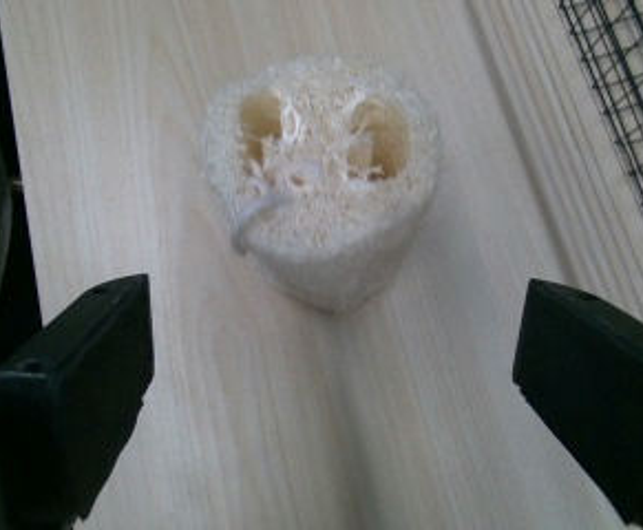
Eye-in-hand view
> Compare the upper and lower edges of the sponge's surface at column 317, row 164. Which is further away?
Upper.
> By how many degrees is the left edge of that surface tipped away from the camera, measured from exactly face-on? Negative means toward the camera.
-3
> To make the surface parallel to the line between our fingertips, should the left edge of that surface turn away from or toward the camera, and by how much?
Turn it toward the camera by 1 degree.
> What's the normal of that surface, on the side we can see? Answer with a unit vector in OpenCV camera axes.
(0.06, -0.38, -0.92)
